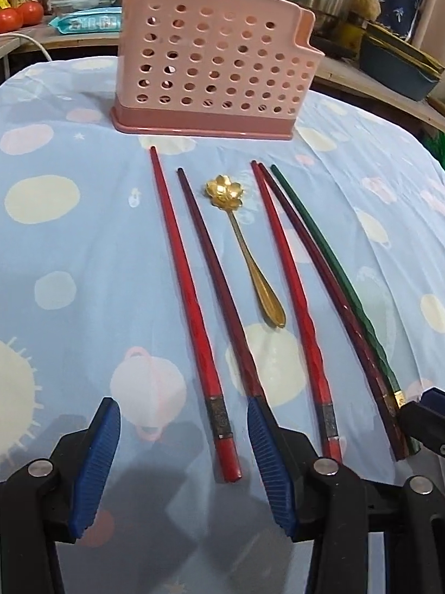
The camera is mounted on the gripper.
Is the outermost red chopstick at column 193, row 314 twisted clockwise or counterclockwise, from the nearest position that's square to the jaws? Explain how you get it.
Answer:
Ends: upper column 151, row 146; lower column 234, row 481
Axis, lower to upper (right, down, forward): x=-0.25, y=-0.83, z=0.49
Fingers: x=-0.13, y=-0.21, z=0.97
Result: counterclockwise
